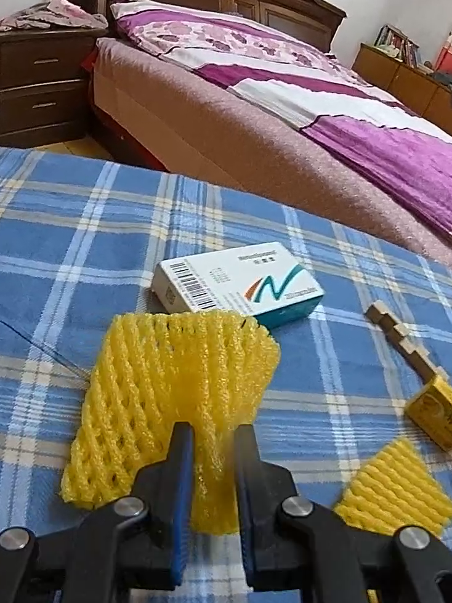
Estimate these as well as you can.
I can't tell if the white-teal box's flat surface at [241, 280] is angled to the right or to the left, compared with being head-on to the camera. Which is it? right
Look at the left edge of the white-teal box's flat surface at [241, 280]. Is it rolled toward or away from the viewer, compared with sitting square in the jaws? toward
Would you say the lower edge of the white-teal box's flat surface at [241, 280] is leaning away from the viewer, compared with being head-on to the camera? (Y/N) N
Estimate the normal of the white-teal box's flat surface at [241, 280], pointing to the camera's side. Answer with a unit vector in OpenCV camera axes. x=0.31, y=-0.67, z=-0.68
